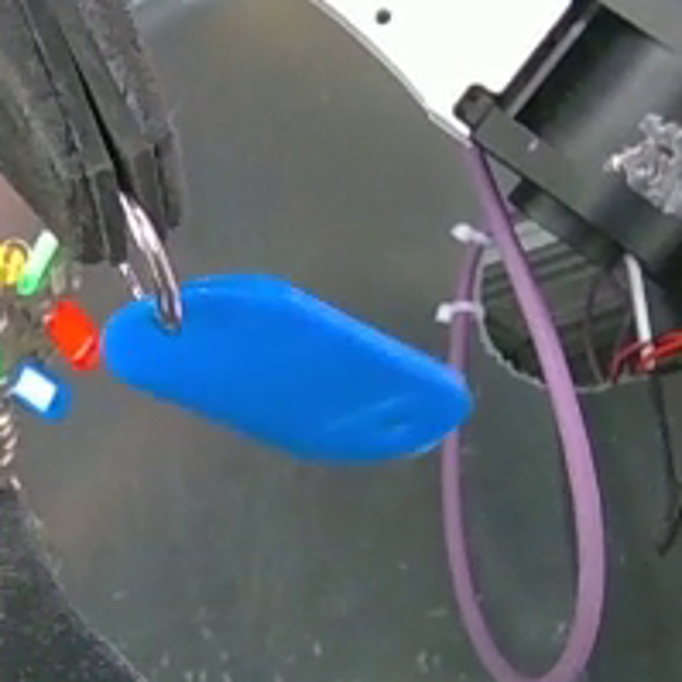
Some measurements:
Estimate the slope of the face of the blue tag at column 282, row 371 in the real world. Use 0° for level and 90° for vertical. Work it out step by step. Normal (right, down, forward): (0.30, 0.62, -0.72)
Up: (-0.57, -0.29, -0.77)
Result: 78 degrees
